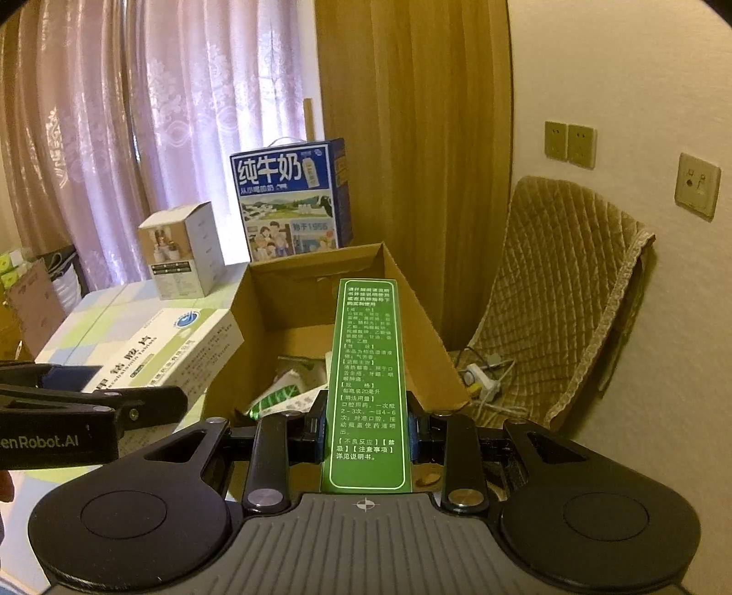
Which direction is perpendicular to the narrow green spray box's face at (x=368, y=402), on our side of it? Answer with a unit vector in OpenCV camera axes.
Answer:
[0.01, -0.75, -0.66]
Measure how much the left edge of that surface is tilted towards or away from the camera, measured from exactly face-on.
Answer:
1° towards
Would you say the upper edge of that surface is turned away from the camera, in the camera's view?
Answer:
yes
